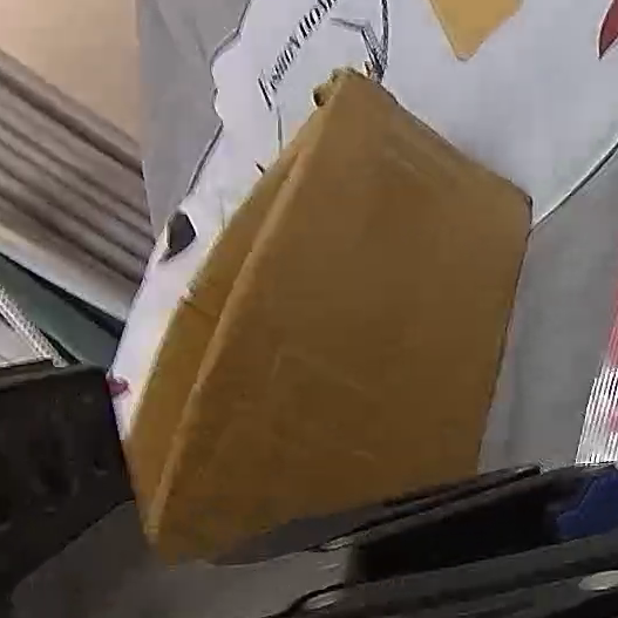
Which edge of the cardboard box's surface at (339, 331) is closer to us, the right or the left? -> Left.
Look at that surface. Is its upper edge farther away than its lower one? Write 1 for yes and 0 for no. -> 1
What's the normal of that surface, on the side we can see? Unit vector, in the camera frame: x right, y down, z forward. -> x=0.40, y=-0.42, z=-0.82
